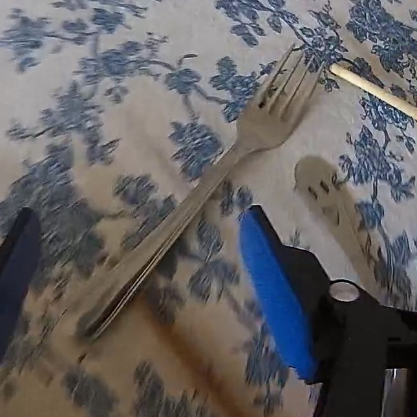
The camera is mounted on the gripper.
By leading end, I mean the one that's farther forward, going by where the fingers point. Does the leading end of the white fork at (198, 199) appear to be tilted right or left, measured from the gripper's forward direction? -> Right
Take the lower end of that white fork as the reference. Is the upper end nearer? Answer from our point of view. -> No
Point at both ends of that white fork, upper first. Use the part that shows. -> (313, 57) and (72, 330)
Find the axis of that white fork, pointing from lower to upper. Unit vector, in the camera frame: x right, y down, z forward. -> (0.62, -0.73, 0.28)
